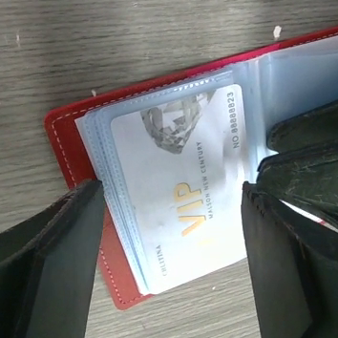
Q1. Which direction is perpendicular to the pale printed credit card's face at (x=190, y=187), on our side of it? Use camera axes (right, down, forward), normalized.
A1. [0.28, 0.42, -0.86]

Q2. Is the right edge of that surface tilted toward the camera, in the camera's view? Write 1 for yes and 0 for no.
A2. 0

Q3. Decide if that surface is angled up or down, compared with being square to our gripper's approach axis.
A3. up

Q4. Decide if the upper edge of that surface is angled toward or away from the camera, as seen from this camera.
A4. toward

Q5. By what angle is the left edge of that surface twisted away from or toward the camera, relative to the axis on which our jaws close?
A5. toward by 17°

